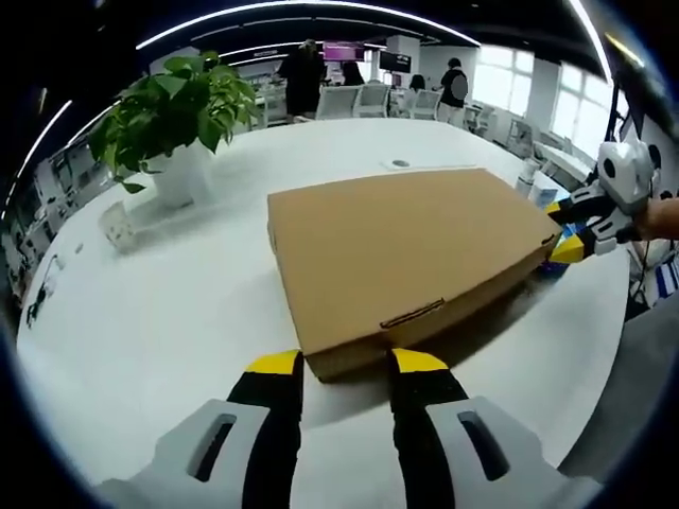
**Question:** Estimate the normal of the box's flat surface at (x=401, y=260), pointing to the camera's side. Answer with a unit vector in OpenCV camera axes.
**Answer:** x=-0.01, y=-0.69, z=-0.72

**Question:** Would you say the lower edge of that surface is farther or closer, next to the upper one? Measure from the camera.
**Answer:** closer

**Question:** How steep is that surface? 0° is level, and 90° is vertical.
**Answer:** 2 degrees

